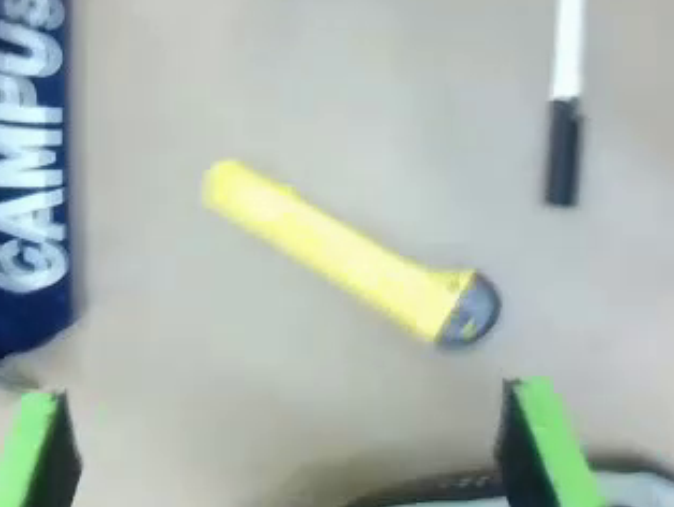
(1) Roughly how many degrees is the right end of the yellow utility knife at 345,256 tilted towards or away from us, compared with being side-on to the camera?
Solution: 6° towards us
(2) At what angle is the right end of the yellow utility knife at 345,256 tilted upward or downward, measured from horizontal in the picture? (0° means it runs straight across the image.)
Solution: 30° downward
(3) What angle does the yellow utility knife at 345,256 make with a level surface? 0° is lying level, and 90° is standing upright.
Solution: 3°
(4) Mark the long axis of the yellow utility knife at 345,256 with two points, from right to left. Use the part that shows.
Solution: 486,338 and 204,174
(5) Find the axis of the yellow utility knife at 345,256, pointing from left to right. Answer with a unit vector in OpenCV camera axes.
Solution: [0.86, 0.50, -0.10]
